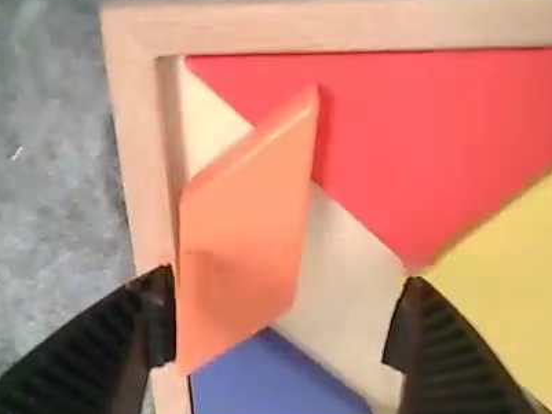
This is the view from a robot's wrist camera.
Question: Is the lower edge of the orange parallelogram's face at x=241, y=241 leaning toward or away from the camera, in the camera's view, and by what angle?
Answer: 31° away.

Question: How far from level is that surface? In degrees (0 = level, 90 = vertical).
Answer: 1°.

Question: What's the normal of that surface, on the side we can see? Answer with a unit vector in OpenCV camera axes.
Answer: (0.04, 0.47, -0.88)

